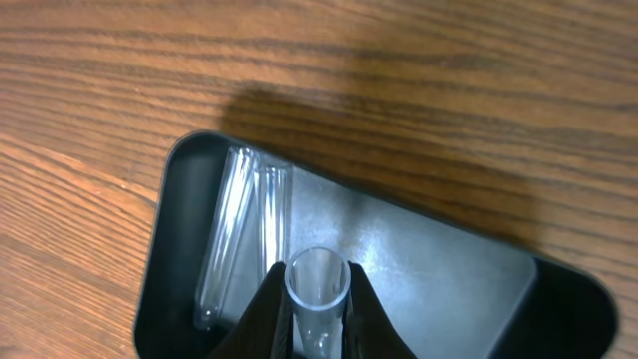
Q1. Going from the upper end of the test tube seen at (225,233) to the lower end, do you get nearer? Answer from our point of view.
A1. No.

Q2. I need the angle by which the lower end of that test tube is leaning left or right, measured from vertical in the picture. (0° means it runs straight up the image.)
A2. 14° left.

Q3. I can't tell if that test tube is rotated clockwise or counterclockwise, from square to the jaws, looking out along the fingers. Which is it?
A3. Clockwise.

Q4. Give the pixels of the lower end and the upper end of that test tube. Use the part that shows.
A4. (203,328) and (246,147)

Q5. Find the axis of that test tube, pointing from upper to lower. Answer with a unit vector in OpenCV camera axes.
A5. [-0.29, 0.93, 0.25]

